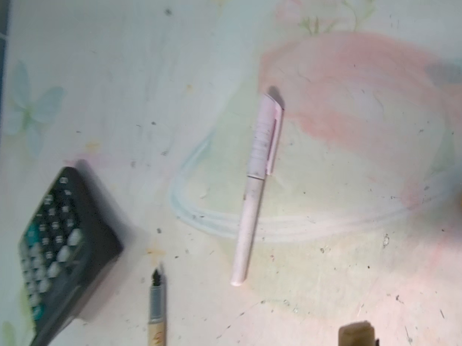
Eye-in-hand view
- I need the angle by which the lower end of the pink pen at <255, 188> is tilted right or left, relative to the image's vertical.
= 11 degrees left
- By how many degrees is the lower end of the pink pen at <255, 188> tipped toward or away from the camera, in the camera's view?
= 3 degrees away
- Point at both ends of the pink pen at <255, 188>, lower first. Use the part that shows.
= <237, 286> and <275, 87>
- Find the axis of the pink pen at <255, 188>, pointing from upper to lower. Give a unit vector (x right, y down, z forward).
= x=-0.21, y=0.98, z=0.02
